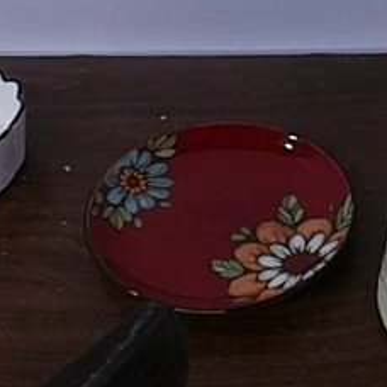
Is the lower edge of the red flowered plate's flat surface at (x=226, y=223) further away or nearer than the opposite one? Nearer
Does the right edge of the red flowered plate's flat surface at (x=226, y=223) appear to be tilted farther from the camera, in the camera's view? No
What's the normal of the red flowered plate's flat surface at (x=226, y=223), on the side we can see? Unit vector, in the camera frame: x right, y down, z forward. [-0.13, -0.73, -0.67]
